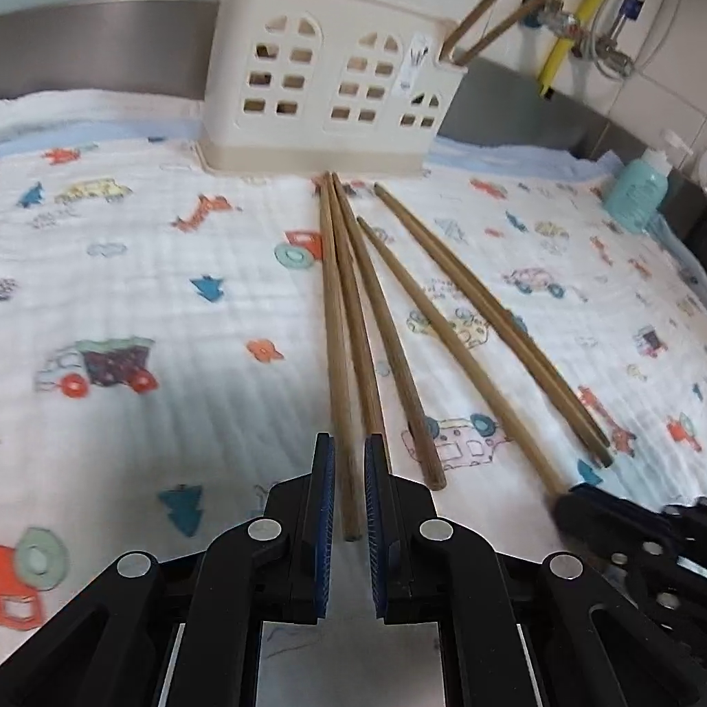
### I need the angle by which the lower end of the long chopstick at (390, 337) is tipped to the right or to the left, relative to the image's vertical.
18° right.

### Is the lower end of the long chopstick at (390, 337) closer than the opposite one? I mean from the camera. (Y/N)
Y

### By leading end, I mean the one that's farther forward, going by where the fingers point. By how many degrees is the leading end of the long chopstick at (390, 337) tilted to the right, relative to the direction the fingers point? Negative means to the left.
-13

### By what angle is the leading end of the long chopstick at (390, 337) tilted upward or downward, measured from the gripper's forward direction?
35° up.

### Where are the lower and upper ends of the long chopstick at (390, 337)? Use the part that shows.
(438, 489) and (337, 185)

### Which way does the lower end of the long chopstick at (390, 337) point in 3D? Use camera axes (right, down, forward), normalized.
[0.20, 0.78, -0.60]

